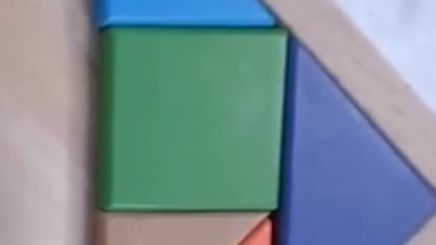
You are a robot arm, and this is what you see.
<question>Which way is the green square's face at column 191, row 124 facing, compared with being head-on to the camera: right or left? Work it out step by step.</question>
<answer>Normal (right, down, forward): (0.35, -0.06, -0.93)
Result: right</answer>
